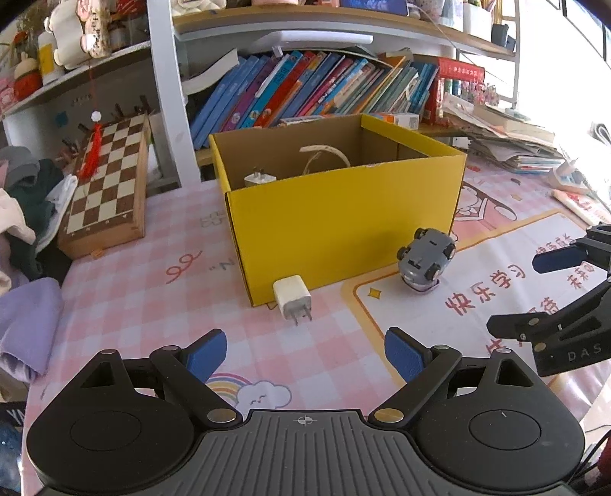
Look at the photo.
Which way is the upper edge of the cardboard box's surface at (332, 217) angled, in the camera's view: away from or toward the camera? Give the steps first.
Normal (right, down, forward): (0.35, 0.56, -0.75)
Result: toward
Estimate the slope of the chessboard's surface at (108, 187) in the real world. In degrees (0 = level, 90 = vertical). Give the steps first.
Normal (right, down, forward): (0.09, -0.48, -0.87)
Up: (-0.05, -0.79, -0.61)
Result: 25 degrees
